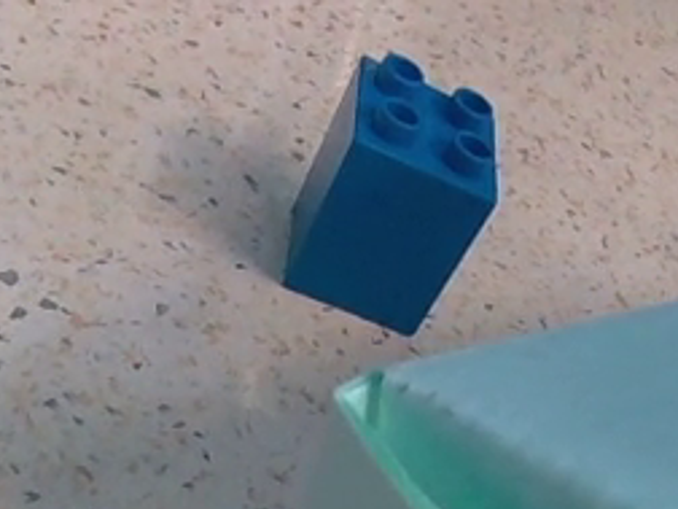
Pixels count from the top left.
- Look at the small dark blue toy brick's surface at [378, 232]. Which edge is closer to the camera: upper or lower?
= Upper.
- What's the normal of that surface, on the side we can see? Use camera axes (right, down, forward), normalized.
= x=-0.07, y=0.60, z=-0.80
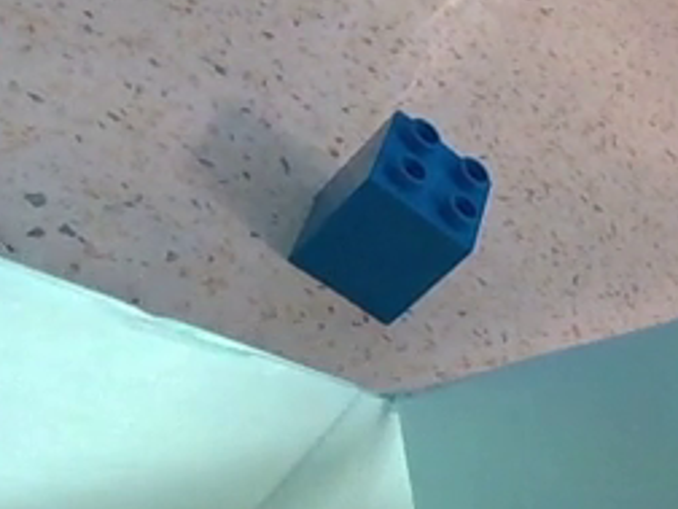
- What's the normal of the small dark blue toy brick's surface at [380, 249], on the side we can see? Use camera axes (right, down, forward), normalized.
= x=-0.26, y=0.62, z=-0.74
